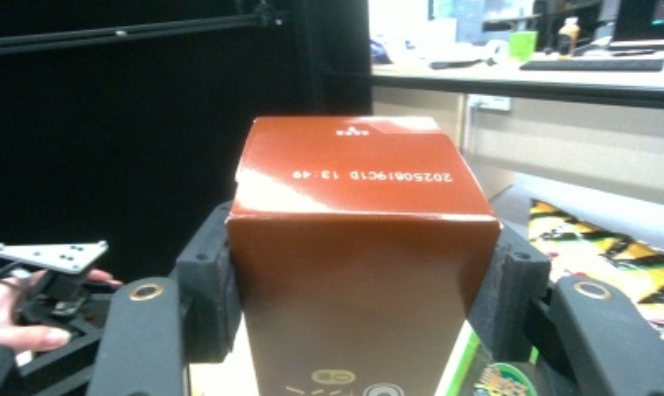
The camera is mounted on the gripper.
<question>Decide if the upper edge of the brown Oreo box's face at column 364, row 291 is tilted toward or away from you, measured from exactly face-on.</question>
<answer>Toward me.</answer>
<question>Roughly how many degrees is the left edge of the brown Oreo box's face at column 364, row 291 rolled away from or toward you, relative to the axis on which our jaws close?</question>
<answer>0 deg.</answer>
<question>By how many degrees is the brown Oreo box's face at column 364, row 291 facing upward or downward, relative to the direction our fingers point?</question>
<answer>Downward by 13 deg.</answer>
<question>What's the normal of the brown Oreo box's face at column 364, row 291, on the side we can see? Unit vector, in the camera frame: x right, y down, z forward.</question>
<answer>x=0.04, y=0.52, z=-0.85</answer>
